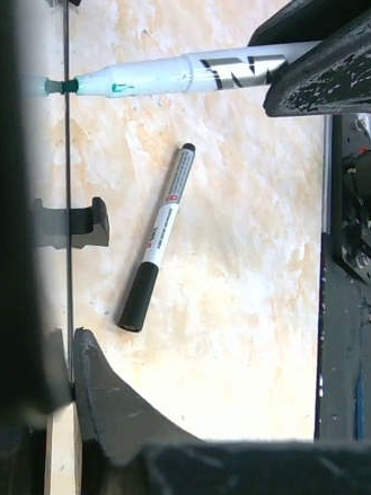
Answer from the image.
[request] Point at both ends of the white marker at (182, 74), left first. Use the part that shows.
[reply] (62, 89) and (318, 59)
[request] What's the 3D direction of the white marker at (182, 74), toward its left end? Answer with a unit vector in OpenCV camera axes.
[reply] x=-0.92, y=0.15, z=-0.37
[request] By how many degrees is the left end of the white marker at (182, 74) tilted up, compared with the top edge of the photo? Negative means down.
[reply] -7
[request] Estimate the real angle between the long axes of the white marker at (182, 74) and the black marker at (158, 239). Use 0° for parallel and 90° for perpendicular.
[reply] 58°
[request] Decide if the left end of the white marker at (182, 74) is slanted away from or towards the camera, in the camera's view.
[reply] towards
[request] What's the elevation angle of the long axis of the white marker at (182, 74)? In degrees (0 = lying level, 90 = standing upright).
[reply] 33°
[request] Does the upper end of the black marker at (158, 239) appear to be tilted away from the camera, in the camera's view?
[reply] yes
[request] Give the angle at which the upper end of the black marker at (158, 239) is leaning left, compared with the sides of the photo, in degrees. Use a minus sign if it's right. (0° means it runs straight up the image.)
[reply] -18
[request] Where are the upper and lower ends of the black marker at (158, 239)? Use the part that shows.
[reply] (190, 143) and (127, 330)
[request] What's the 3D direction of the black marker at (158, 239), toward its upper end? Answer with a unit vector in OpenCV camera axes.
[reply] x=0.22, y=-0.77, z=0.61
